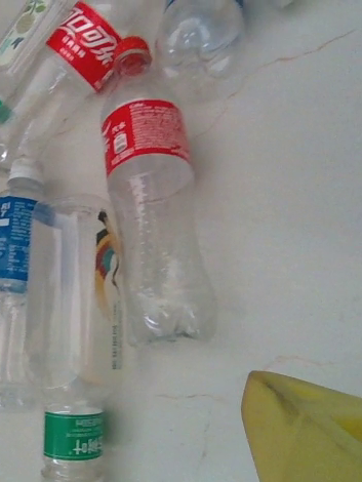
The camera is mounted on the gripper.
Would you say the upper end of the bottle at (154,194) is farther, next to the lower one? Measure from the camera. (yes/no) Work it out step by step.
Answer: Ends: upper (132,36); lower (173,341)
Axis, lower to upper (right, down, forward): [-0.14, -0.94, 0.30]
Result: yes
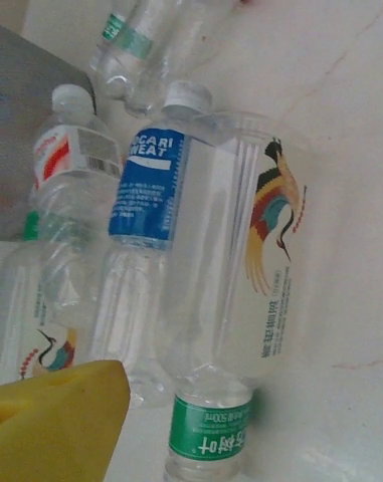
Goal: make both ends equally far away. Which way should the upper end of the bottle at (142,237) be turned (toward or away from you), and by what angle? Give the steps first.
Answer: Ends: upper (175,78); lower (108,406)
Axis, lower to upper (right, down, forward): [0.17, -0.98, 0.10]
Result: turn it toward me by 6 deg
